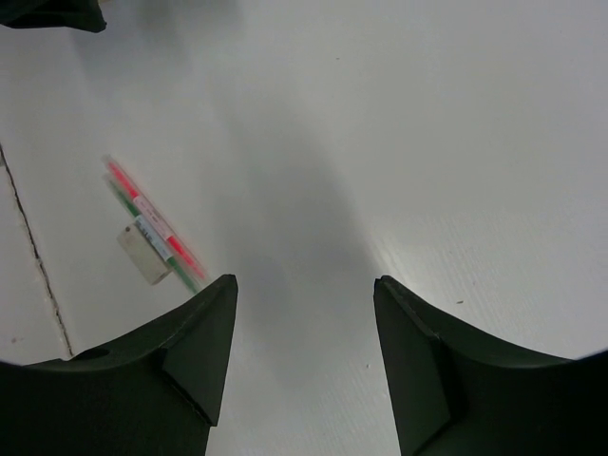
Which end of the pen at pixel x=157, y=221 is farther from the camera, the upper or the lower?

Upper

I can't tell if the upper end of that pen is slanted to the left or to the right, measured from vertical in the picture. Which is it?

Left

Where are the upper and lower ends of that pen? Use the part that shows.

x=106, y=158 and x=204, y=278

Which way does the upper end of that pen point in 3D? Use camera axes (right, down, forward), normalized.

x=-0.66, y=-0.73, z=0.17

